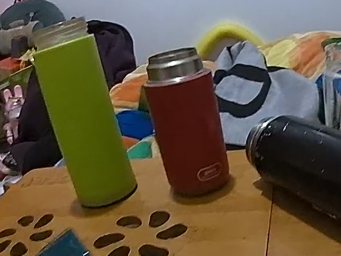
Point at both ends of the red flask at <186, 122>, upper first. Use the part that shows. <175, 49> and <198, 194>
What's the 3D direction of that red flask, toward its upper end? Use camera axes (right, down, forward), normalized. x=-0.17, y=-0.95, z=-0.26
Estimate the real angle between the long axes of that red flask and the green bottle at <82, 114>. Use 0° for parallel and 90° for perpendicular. 5 deg
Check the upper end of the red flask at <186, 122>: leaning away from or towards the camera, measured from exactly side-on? towards the camera
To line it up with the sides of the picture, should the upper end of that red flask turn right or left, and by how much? turn it 9 deg right
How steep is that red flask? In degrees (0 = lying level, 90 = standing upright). 86 deg
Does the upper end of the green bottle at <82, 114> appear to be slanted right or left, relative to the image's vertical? left
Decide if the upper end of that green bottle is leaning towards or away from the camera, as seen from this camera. towards the camera
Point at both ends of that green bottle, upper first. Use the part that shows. <55, 24> and <113, 202>
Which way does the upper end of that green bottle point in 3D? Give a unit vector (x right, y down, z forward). x=-0.25, y=-0.92, z=-0.30
